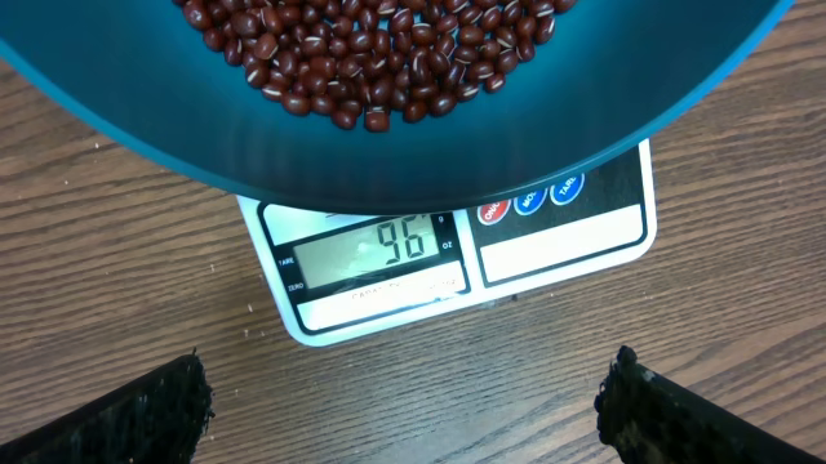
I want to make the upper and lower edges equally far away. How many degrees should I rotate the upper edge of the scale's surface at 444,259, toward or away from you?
turn it away from me by 17 deg
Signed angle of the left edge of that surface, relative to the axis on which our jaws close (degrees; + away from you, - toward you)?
-5
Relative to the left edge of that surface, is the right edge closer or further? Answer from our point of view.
further
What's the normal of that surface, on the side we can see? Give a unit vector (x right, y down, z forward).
[0.08, 0.23, -0.97]
